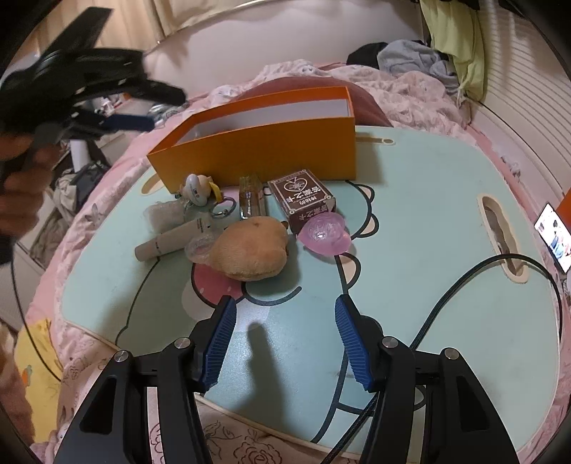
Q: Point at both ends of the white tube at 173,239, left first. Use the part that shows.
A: 135,257 and 211,223
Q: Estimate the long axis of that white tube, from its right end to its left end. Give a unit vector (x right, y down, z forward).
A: x=-0.92, y=0.36, z=-0.14
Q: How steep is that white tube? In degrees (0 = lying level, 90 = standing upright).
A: 3 deg.
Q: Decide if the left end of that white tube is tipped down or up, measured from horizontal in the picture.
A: Down.
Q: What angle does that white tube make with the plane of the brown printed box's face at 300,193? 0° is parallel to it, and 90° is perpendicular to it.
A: 4 deg.
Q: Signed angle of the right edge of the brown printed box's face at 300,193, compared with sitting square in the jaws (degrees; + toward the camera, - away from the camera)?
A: 13
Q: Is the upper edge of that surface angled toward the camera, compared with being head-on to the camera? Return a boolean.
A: False
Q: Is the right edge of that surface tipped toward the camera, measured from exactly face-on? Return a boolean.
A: True
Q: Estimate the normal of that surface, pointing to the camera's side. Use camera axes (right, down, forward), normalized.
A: x=-0.22, y=-0.66, z=-0.71
